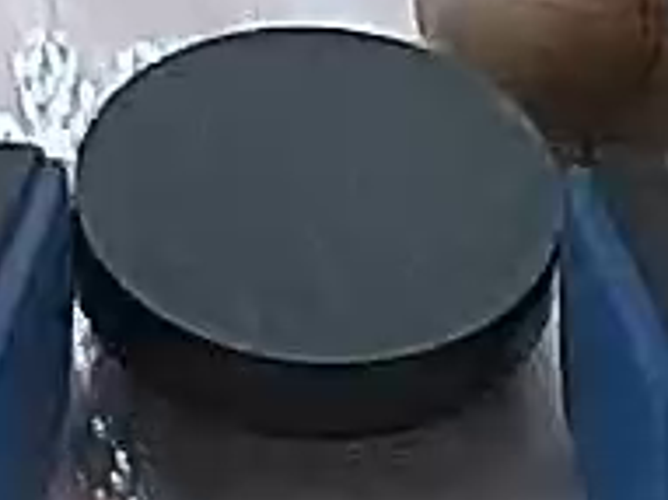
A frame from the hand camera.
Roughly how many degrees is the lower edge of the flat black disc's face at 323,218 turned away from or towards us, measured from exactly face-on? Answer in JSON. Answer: {"direction": "towards", "degrees": 39}
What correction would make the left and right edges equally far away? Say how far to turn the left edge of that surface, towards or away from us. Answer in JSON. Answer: {"turn": "away", "degrees": 1}
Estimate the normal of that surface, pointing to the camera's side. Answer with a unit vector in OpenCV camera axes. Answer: [0.02, -0.63, -0.78]
